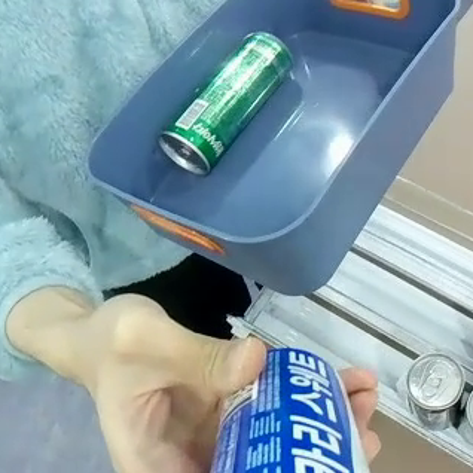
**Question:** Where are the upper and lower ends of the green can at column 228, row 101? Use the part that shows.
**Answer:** column 279, row 40 and column 178, row 165

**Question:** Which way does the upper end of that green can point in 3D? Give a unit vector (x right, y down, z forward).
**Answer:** [0.53, -0.80, 0.27]

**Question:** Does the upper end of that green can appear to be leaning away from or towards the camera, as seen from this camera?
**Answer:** Away.

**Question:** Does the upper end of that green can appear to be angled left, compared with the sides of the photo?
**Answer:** No.

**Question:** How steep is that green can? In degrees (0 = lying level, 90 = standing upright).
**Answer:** 0 deg.

